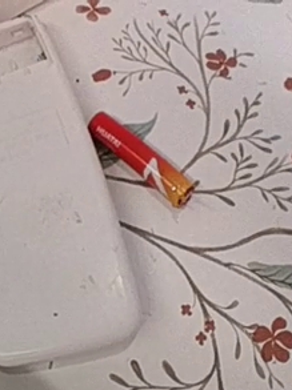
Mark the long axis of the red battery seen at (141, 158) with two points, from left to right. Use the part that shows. (92, 120) and (189, 199)
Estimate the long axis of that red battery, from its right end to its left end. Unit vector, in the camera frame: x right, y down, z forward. x=-0.75, y=-0.62, z=0.23
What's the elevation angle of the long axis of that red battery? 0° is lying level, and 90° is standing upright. 1°
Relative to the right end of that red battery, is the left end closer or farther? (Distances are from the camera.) farther
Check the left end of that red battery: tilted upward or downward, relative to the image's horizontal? up
